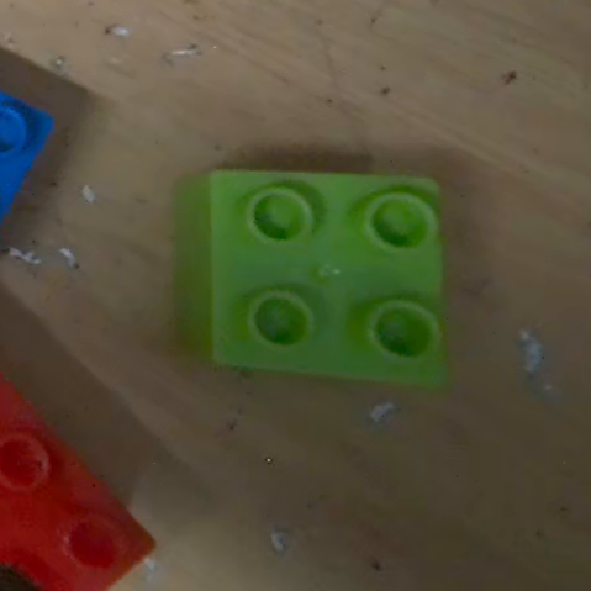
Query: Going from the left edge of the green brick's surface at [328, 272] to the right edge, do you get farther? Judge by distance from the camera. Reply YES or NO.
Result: YES
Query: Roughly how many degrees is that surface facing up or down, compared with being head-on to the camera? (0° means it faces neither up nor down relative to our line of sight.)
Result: Up by 3°
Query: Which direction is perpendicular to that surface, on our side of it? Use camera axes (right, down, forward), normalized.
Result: x=0.35, y=-0.02, z=-0.94
